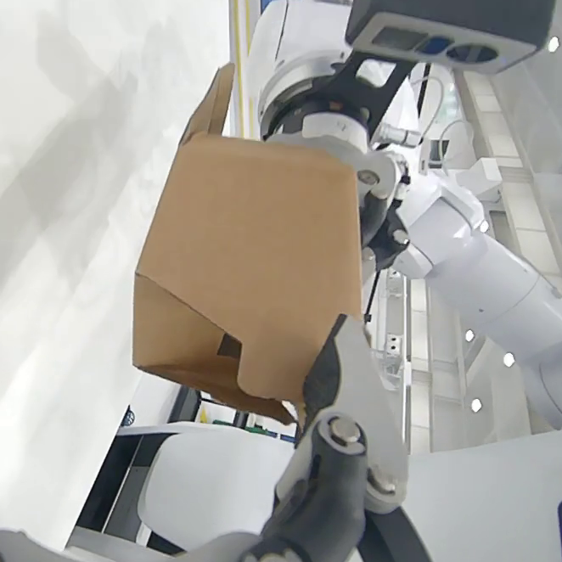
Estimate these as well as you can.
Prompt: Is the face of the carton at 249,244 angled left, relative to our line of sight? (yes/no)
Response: No

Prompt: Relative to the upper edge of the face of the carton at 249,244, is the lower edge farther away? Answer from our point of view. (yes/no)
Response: No

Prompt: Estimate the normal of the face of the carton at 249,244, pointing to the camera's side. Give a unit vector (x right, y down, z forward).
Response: (0.22, -0.54, -0.81)

